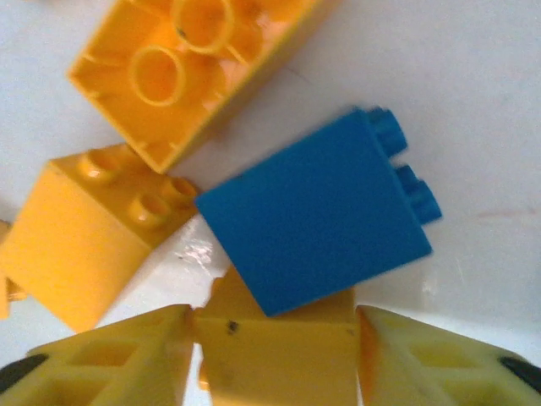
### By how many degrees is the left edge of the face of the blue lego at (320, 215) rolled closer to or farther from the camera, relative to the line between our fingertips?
10° farther from the camera

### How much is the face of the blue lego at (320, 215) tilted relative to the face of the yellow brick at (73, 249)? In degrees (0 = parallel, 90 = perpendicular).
1°

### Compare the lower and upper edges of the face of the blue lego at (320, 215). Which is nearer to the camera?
The upper edge

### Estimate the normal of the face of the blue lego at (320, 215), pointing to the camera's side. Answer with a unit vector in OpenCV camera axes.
x=-0.19, y=0.29, z=-0.94

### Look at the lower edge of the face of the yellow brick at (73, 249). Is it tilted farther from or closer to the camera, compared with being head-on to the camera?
Farther from the camera

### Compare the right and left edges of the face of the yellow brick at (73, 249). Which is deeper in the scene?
The left edge

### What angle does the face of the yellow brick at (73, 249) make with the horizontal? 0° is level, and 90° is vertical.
1°

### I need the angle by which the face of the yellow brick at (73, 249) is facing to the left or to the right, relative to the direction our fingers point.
10° to the left

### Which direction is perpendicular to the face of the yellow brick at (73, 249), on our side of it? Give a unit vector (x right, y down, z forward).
x=-0.18, y=0.31, z=-0.94

